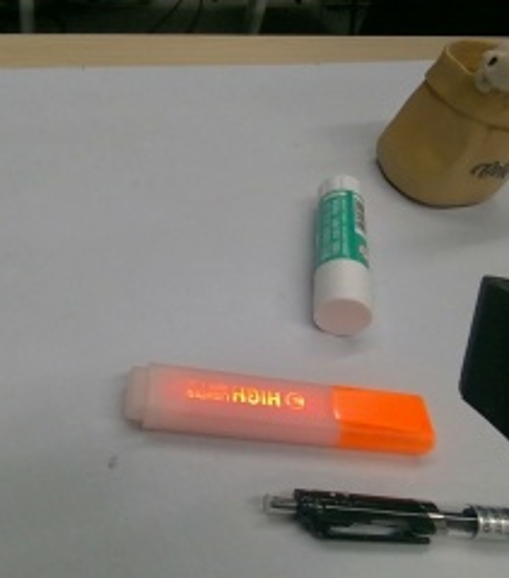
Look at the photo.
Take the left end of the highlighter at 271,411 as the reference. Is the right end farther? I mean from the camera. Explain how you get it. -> Ends: right 433,428; left 125,396
Axis, left to right (right, down, forward): x=0.96, y=0.13, z=0.25
Result: yep
